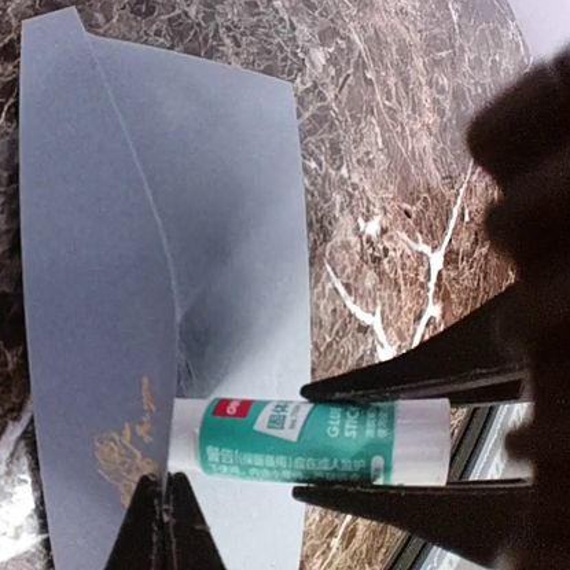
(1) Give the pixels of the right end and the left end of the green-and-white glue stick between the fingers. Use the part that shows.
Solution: (450, 447) and (171, 430)
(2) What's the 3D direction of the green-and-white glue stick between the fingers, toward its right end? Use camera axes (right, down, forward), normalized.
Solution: (0.97, -0.03, -0.25)
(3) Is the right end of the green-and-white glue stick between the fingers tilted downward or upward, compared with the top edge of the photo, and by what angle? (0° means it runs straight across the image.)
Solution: 4 degrees down
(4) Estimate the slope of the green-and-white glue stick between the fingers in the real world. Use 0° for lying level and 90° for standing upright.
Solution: 59 degrees
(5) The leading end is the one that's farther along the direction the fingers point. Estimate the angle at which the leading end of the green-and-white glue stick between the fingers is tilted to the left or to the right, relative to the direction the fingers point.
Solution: 64 degrees left
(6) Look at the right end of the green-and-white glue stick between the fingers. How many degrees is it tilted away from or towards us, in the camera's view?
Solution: 12 degrees towards
